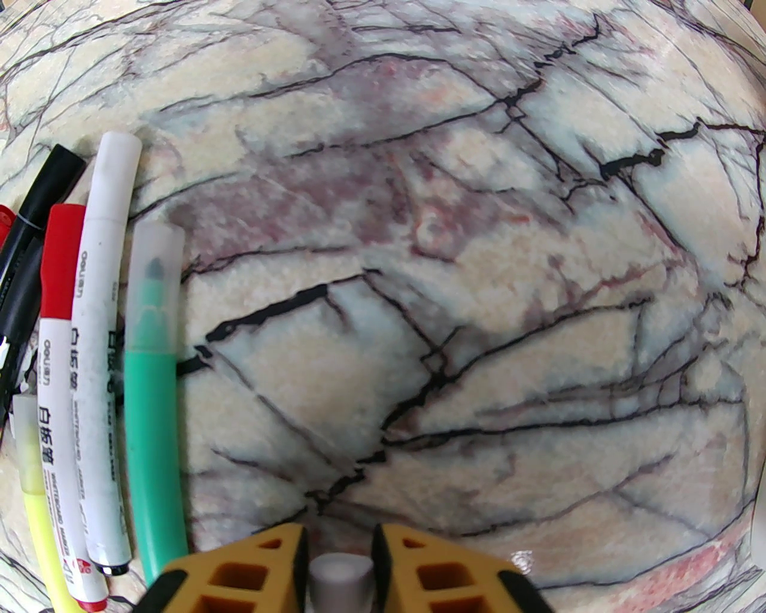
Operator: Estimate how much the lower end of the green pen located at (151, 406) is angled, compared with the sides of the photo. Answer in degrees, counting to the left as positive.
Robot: -1
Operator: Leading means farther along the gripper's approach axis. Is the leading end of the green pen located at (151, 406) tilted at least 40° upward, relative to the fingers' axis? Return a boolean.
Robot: true
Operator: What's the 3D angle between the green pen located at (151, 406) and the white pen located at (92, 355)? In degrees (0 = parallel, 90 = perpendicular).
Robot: 2°
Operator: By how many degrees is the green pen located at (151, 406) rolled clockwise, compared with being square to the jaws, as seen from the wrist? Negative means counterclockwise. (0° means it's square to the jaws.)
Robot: 0
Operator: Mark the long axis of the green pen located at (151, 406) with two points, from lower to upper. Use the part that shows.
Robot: (168, 584) and (164, 222)
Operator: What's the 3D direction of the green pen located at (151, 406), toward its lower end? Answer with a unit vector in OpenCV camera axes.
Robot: x=0.02, y=0.98, z=-0.19
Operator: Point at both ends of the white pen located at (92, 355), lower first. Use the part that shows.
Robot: (115, 575) and (125, 133)
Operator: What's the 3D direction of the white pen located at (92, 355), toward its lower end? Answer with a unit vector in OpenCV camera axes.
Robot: x=0.02, y=0.99, z=-0.16
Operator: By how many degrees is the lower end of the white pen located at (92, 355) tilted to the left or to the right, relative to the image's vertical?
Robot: 1° left
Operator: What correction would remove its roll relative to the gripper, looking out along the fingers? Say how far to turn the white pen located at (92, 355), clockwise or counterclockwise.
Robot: 0°
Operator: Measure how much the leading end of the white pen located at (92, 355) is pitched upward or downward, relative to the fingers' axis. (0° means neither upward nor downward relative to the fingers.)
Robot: 54° up
